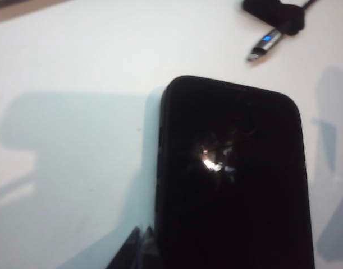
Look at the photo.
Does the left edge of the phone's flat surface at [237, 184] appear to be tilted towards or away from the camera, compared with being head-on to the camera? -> towards the camera
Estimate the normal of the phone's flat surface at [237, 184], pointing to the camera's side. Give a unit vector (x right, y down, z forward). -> x=0.30, y=-0.22, z=-0.93
